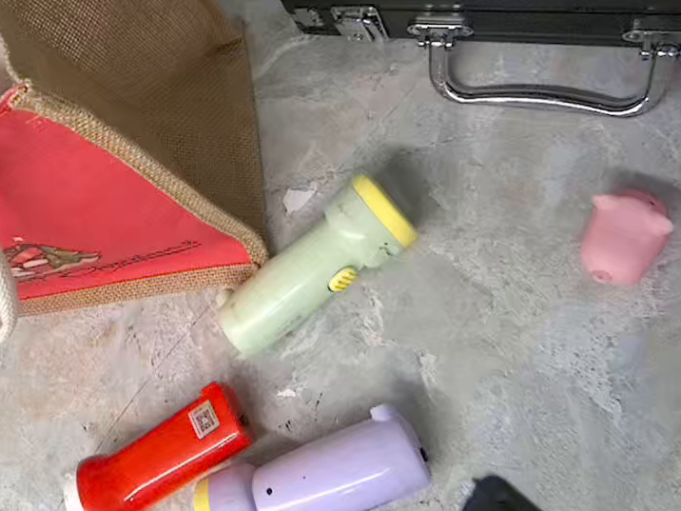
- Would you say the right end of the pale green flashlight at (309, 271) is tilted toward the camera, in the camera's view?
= Yes
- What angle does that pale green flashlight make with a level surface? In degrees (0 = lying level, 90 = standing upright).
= 8°
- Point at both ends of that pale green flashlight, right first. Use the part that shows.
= (391, 200) and (229, 340)
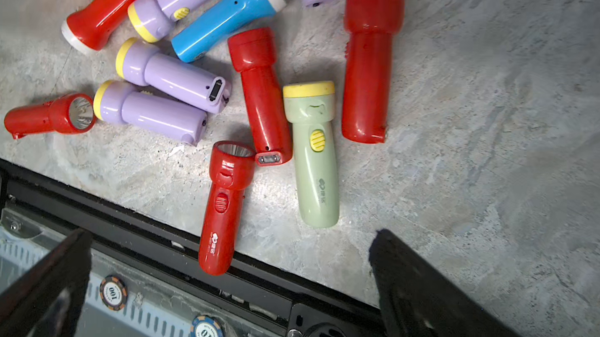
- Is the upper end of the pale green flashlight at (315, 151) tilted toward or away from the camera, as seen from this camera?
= Toward
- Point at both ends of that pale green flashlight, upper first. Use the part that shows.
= (310, 82) and (320, 227)
